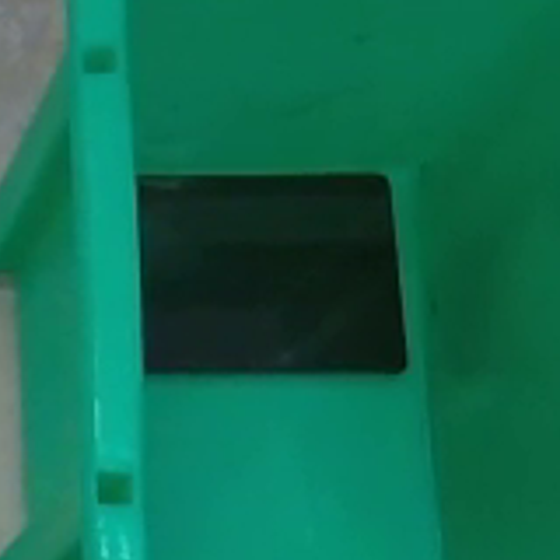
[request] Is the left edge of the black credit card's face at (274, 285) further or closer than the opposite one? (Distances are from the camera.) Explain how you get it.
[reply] Normal (right, down, forward): x=0.39, y=-0.43, z=-0.82
Result: Closer
